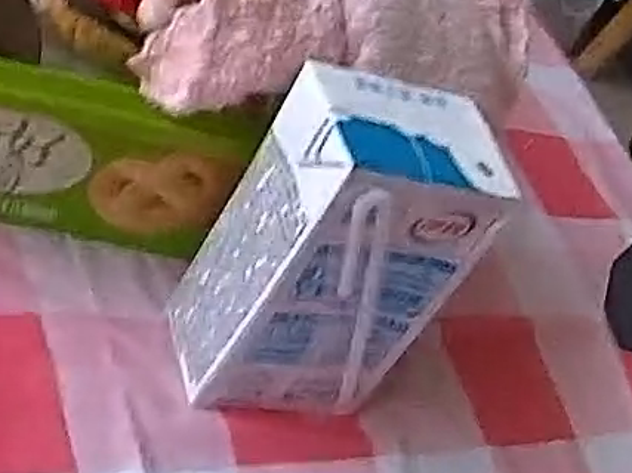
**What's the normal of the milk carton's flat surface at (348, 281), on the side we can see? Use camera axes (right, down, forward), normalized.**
(0.31, 0.74, -0.60)

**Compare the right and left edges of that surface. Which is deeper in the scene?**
right

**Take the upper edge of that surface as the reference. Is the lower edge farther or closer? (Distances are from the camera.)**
farther

